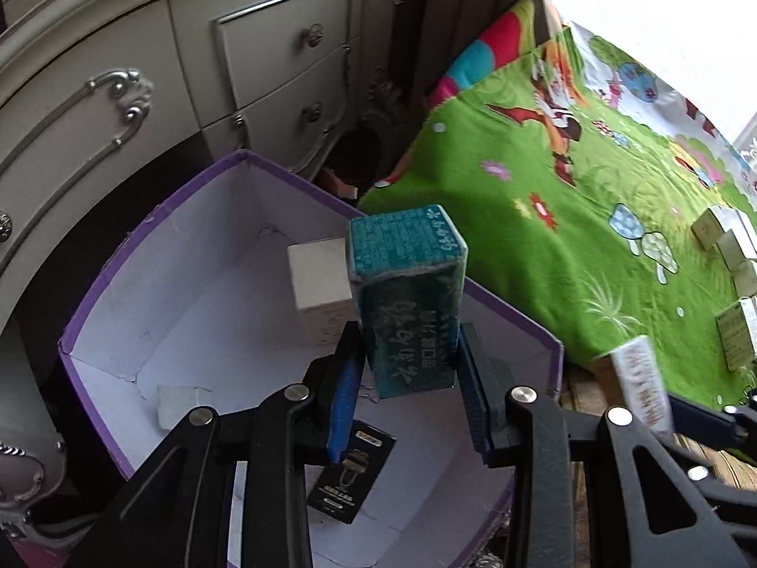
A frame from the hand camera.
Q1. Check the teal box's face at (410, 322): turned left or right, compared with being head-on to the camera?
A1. right

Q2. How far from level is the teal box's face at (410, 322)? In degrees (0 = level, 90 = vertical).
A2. 67 deg

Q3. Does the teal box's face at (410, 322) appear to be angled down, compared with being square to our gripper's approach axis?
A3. yep

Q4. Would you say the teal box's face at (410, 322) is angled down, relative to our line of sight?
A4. yep

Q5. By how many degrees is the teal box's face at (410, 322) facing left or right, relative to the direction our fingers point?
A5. right by 12 deg

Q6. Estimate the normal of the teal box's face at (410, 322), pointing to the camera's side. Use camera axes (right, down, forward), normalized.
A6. [0.13, 0.66, -0.74]

